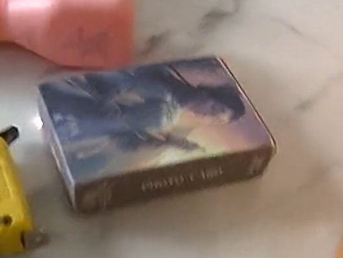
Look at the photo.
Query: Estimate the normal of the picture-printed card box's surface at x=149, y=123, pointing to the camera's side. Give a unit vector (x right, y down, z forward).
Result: x=0.17, y=-0.66, z=-0.73
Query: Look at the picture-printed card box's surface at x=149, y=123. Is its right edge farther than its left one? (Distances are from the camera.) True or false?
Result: true
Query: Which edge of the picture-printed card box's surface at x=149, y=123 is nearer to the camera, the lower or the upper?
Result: lower
